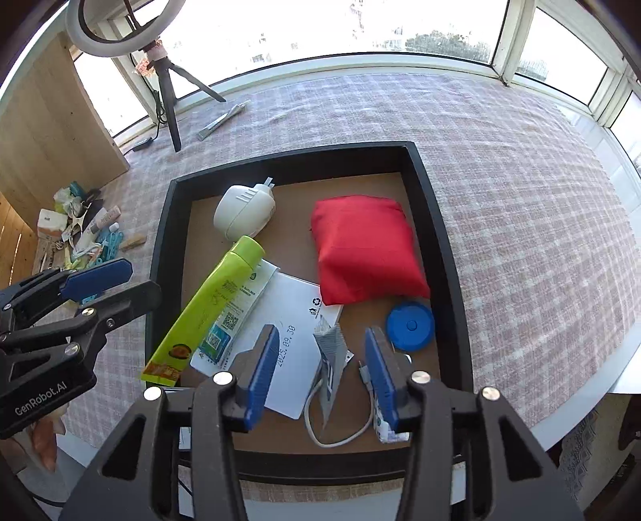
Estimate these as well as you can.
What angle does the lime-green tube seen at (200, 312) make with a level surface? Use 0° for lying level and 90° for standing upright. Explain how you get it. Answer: Ends: upper (255, 241); lower (152, 387)
Axis, lower to upper (right, down, forward): x=0.55, y=-0.77, z=0.34
Up: x=-0.10, y=-0.35, z=-0.93
Result: 6°
